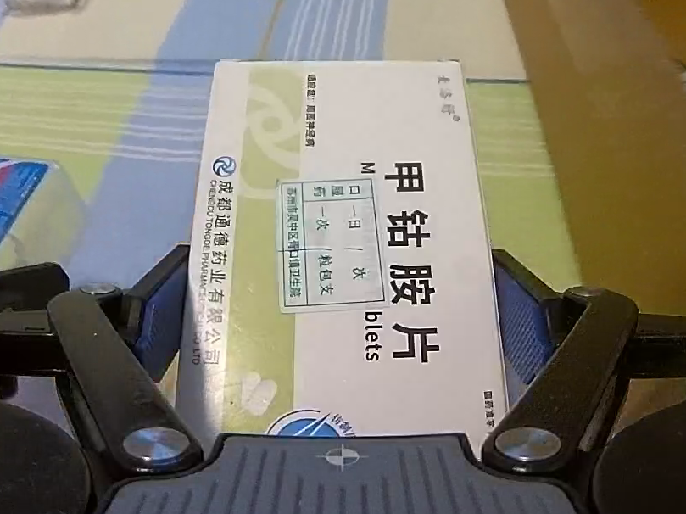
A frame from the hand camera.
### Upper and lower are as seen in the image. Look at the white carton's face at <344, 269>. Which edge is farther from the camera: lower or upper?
Upper

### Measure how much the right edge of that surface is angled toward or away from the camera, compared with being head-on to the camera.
Away by 1°

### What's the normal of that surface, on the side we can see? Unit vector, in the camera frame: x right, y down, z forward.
x=0.01, y=-0.41, z=-0.91

